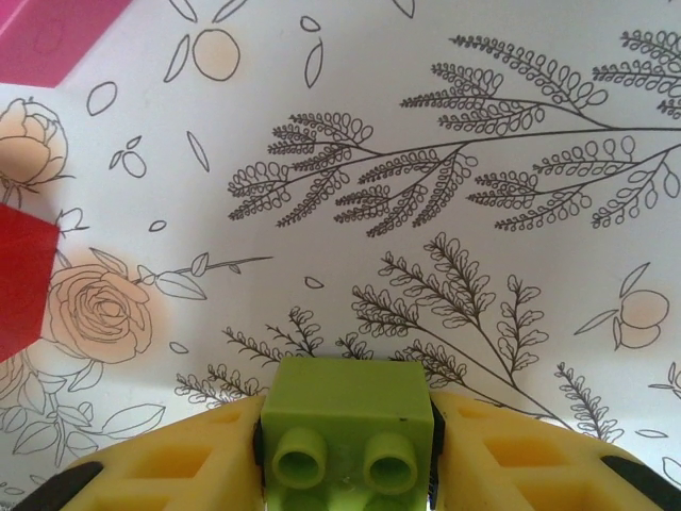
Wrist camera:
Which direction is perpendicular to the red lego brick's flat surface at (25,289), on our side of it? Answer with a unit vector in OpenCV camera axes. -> (0.92, 0.39, 0.03)
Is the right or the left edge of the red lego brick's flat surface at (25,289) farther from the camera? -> the right edge
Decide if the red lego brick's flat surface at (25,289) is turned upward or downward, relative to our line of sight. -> down
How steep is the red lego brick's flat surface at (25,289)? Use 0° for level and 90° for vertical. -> 89°
